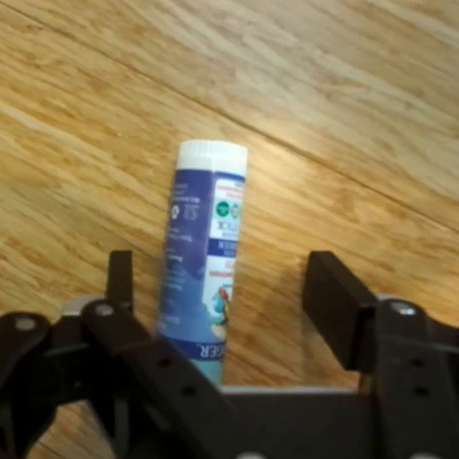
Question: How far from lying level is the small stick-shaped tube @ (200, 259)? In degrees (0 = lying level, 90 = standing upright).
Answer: 3°

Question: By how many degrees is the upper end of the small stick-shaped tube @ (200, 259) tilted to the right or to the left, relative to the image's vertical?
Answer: To the right by 6°

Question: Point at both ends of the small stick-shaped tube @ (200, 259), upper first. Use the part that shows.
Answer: (213, 140) and (187, 381)

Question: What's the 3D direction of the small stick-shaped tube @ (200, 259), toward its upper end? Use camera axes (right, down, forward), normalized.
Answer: x=0.11, y=-0.99, z=-0.04

